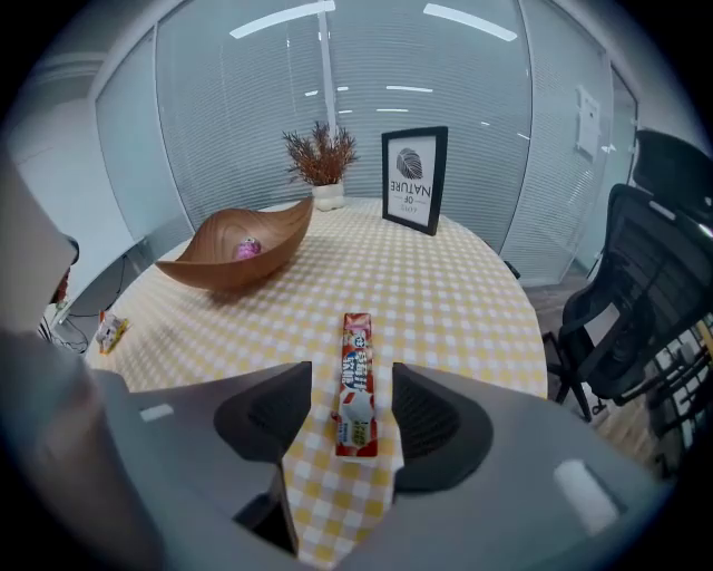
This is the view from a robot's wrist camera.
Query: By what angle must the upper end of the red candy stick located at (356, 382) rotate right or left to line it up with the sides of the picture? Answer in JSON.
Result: {"turn": "none", "degrees": 0}
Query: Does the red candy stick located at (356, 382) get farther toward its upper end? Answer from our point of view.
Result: Yes.
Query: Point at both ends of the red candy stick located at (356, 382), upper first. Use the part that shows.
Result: (355, 313) and (356, 458)
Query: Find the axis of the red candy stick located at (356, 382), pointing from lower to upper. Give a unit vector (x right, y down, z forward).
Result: [-0.01, -0.63, 0.77]
